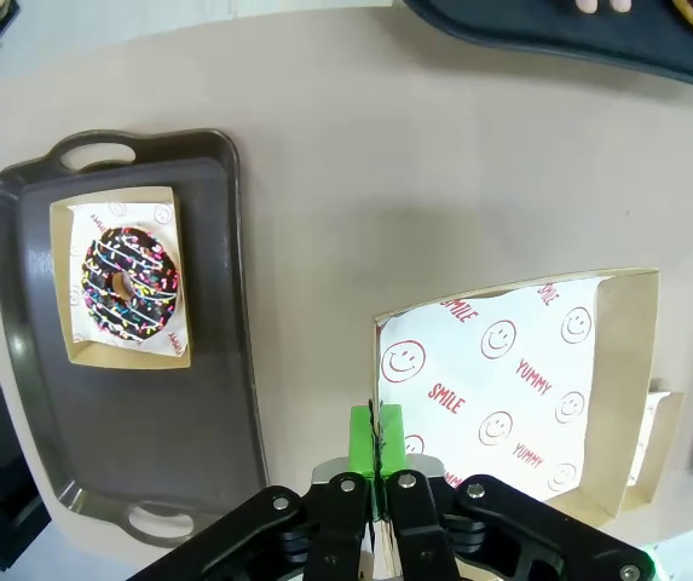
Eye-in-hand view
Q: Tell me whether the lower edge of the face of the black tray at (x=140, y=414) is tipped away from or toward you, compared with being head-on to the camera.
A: away
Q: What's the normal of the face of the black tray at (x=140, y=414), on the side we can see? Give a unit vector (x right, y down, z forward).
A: (-0.07, 0.19, -0.98)
